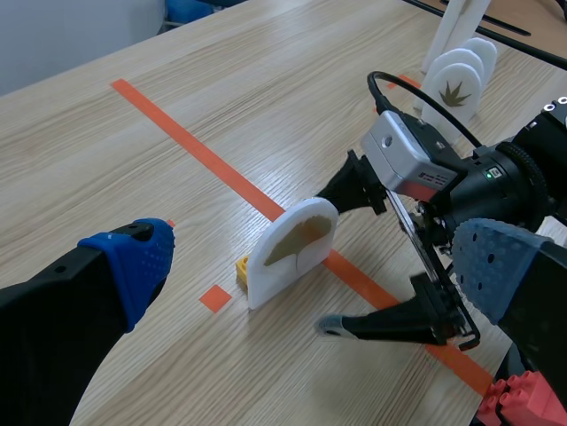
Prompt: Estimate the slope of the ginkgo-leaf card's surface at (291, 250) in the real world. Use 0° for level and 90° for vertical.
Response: 84 degrees.

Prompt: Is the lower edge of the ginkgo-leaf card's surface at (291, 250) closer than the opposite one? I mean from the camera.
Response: Nope.

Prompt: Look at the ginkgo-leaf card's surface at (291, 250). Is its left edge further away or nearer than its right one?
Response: Nearer.

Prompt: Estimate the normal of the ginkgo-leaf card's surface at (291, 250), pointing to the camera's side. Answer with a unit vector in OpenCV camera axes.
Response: (0.58, 0.62, -0.53)

